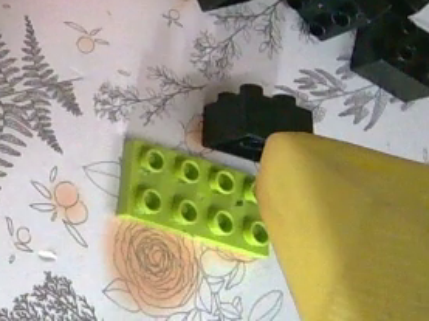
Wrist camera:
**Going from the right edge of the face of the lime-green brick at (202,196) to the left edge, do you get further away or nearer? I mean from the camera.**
nearer

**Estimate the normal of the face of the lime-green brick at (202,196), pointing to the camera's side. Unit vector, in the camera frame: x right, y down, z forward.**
(0.54, -0.16, -0.83)

